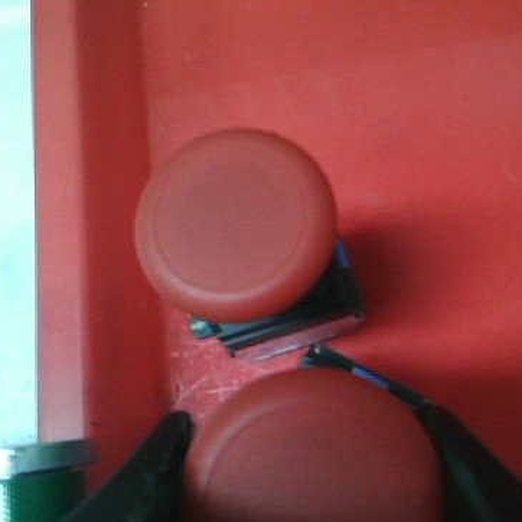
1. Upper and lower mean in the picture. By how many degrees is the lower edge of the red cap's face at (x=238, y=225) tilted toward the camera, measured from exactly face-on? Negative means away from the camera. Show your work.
Normal (right, down, forward): x=-0.14, y=-0.24, z=-0.96
Result: 17
